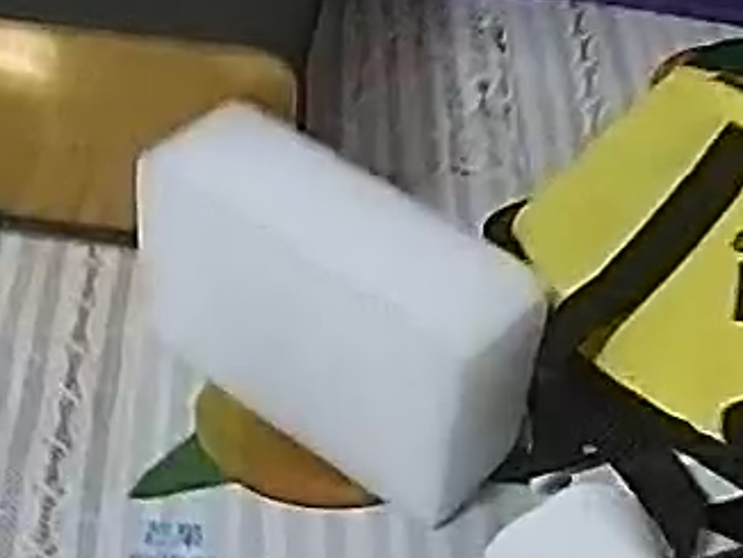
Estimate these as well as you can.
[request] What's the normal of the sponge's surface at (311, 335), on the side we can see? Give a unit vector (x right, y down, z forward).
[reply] (-0.59, 0.44, -0.67)
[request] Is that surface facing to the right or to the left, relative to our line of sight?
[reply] Left.
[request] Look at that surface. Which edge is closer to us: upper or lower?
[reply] Upper.
